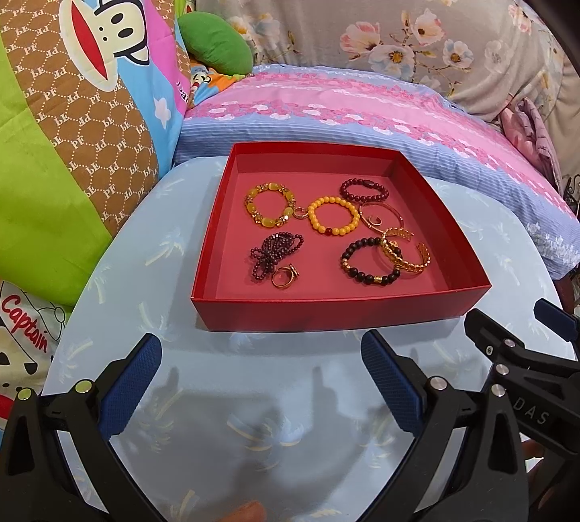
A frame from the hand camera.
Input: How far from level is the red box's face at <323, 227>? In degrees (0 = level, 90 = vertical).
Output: 1 deg
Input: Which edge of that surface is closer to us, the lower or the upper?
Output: Lower
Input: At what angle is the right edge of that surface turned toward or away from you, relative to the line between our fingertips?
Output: 4 deg toward
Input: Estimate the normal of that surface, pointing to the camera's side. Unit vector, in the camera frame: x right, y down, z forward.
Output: (0.04, -0.63, -0.78)
